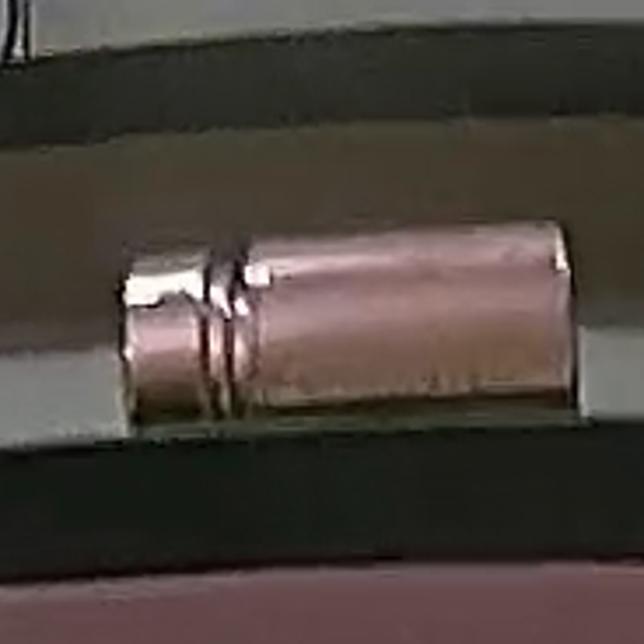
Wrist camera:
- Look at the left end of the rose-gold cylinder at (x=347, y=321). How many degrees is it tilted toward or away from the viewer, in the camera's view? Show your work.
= Ends: left (x=120, y=350); right (x=574, y=302)
Axis, right to left (right, down, forward): [-0.99, 0.10, 0.05]
Result: 2 degrees away from the viewer.
